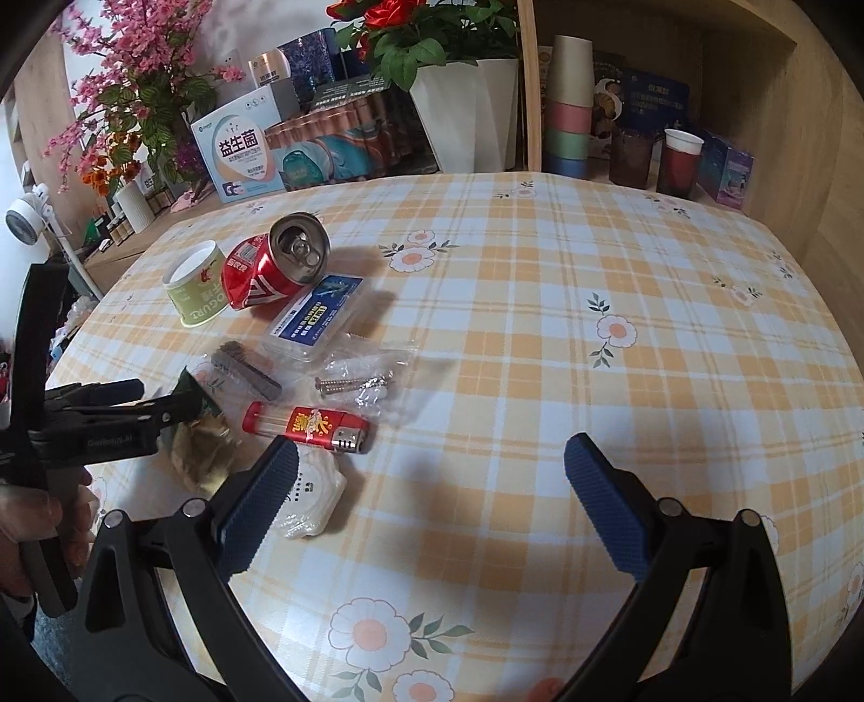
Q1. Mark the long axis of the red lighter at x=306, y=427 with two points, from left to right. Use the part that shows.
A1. x=242, y=416 and x=370, y=435

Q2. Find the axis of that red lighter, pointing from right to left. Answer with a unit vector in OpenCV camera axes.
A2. x=-0.96, y=0.00, z=0.27

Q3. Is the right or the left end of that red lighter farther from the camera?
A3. The left end.

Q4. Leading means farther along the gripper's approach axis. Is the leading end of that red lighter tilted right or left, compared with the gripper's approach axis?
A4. Left.

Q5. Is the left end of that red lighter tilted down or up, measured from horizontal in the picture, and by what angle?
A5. 8° up.

